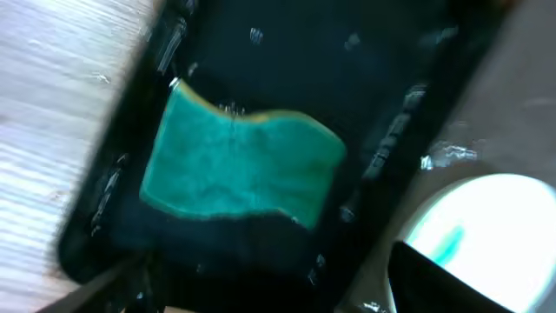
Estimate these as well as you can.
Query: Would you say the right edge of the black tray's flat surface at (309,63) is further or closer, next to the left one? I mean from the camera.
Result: further
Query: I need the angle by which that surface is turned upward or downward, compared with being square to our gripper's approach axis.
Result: 11° up
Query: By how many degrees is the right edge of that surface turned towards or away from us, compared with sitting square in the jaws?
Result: 14° away
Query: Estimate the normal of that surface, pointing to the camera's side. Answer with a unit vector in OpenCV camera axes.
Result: x=0.23, y=0.25, z=-0.94
